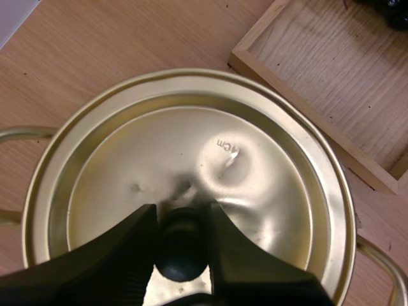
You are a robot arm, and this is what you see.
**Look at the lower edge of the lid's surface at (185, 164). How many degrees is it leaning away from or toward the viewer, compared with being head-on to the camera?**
4 deg away from the viewer

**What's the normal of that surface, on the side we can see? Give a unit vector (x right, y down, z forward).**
x=-0.01, y=0.02, z=-1.00

